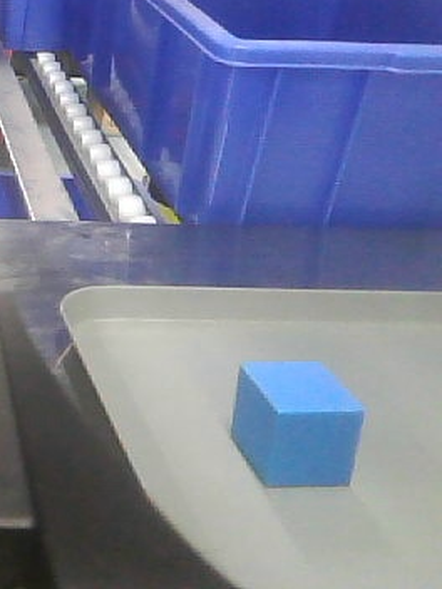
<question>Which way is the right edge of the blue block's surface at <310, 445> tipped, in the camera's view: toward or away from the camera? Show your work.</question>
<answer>Normal (right, down, forward): [0.37, 0.44, -0.82]
Result: Away from the camera</answer>
